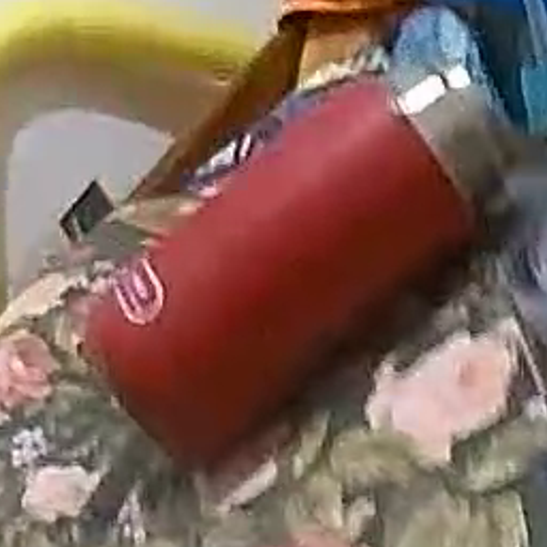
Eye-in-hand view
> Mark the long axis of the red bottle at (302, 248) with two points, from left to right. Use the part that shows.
(129, 412) and (487, 96)
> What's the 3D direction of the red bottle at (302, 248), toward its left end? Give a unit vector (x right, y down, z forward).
(-0.76, 0.65, 0.02)
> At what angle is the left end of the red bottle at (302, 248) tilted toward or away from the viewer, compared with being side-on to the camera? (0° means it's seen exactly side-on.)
0 deg.
